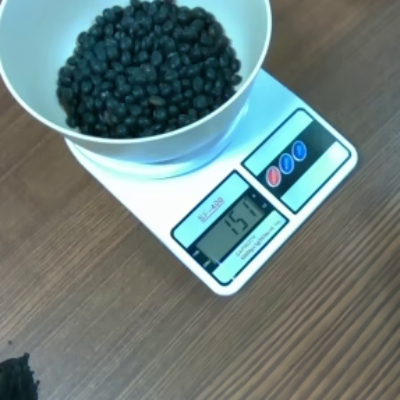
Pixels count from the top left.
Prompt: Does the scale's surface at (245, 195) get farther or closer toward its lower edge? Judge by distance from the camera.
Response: closer

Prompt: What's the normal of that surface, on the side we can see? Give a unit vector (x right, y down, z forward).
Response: [-0.03, -0.29, -0.96]

